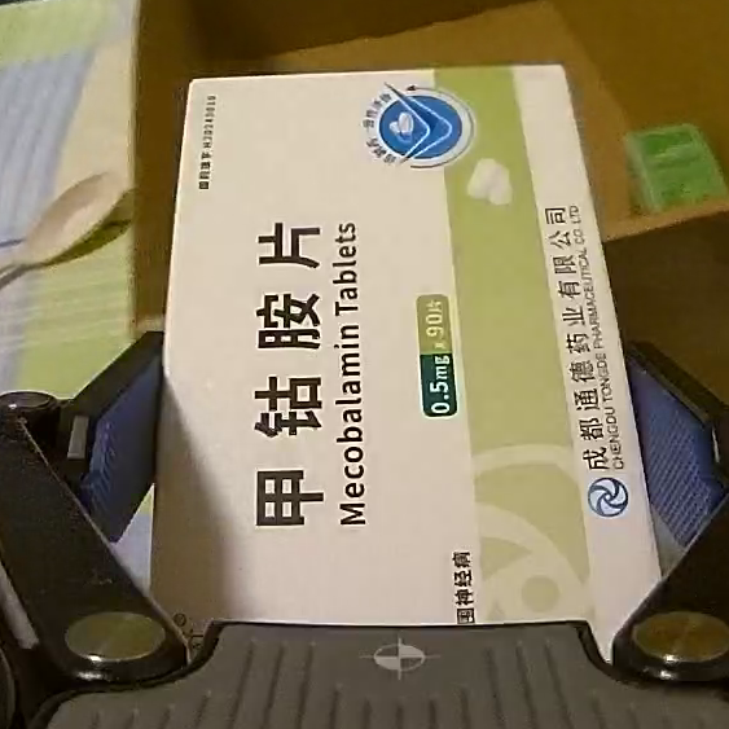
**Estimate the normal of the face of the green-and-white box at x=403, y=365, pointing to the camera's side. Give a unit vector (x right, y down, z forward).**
(-0.04, -0.43, -0.90)

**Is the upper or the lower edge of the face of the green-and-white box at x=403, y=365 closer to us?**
the lower edge

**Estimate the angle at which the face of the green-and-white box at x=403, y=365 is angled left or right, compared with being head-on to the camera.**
0°

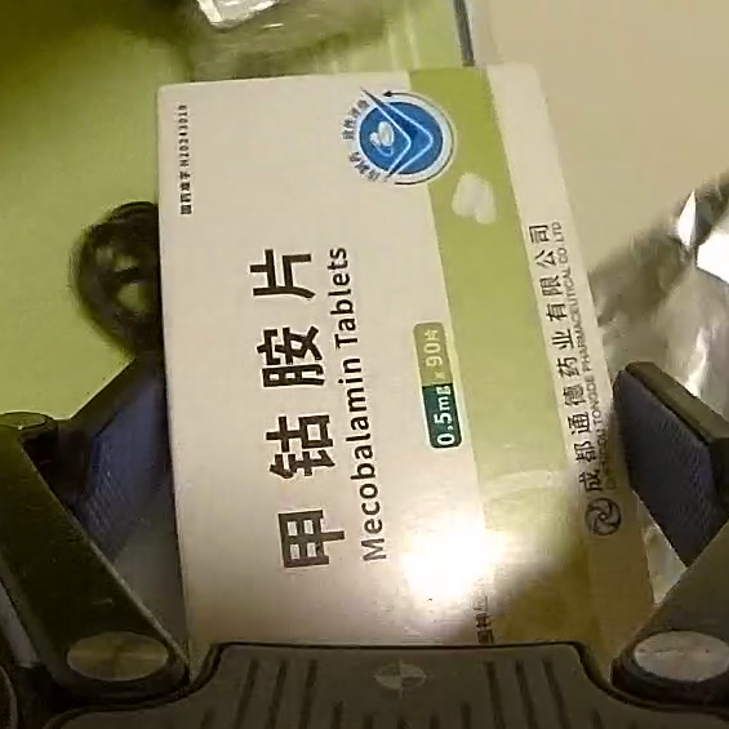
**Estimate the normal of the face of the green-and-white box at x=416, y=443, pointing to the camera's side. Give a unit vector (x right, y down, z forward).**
(0.11, -0.39, -0.91)

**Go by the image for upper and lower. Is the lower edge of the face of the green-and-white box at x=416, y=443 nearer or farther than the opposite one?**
nearer

